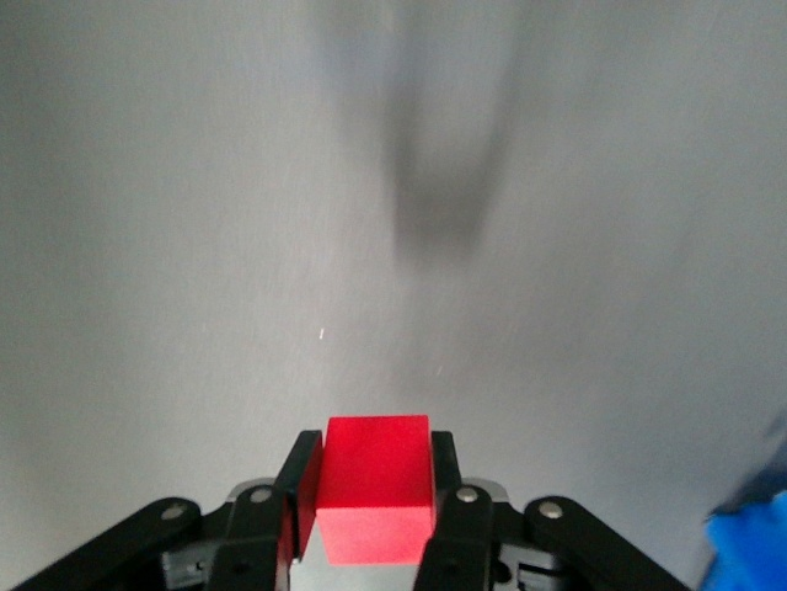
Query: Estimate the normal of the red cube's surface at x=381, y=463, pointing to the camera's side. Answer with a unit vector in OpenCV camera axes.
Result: (-0.07, -0.80, -0.59)
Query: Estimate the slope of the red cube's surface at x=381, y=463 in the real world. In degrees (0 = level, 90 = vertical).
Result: 82 deg
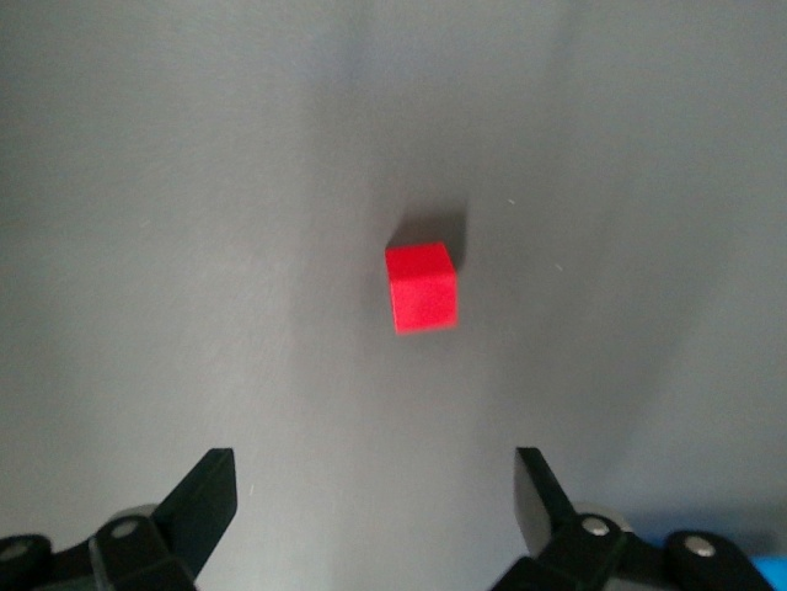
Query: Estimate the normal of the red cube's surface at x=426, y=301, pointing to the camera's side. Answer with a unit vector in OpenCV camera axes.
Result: (0.07, 0.53, -0.84)
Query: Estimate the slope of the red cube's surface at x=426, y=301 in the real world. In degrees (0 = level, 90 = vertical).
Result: 3 deg
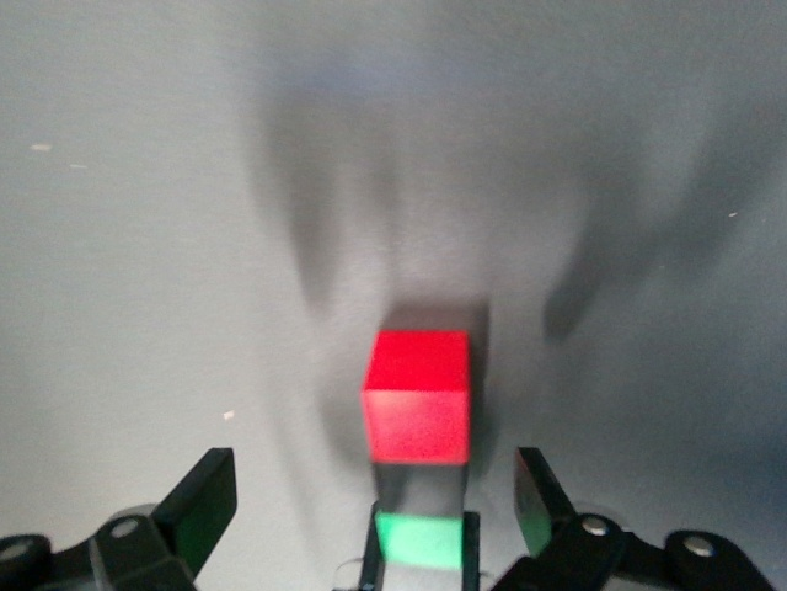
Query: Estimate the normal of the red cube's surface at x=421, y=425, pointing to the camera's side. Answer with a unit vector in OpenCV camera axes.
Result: (-0.15, 0.45, -0.88)
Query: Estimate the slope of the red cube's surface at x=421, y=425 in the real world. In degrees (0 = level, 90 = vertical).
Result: 3 deg
